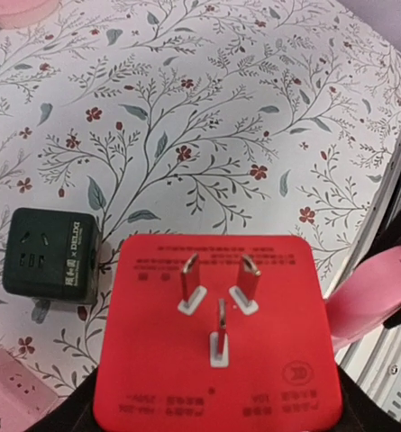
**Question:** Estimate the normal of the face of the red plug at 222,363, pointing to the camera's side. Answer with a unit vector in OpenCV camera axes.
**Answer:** (0.01, -0.67, -0.74)

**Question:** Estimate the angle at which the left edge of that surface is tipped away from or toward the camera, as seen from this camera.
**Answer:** toward by 4 degrees

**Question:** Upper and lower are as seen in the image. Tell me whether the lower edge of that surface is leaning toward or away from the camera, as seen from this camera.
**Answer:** toward

